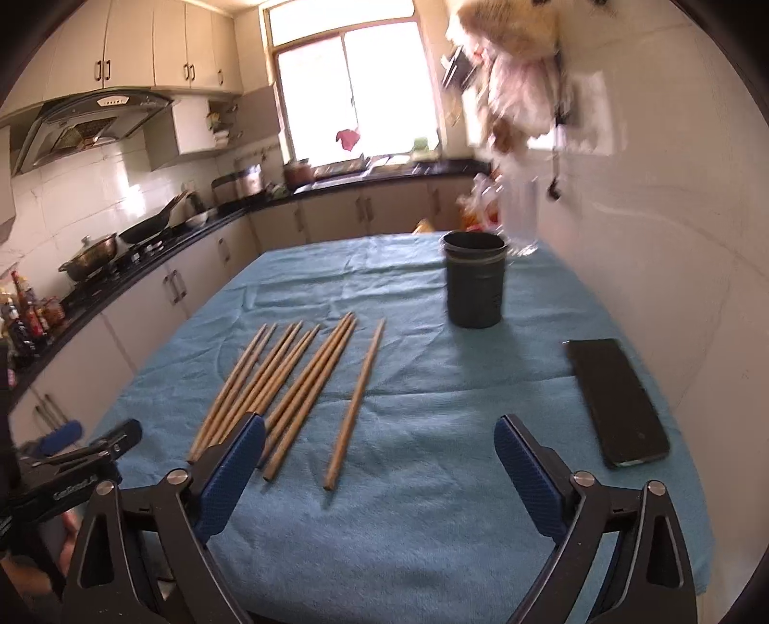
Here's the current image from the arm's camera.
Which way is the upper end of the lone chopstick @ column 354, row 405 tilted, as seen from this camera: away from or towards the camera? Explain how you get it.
Ends: upper column 382, row 319; lower column 327, row 491
Axis, lower to upper (right, down, forward): [0.17, -0.51, 0.84]
Result: away from the camera

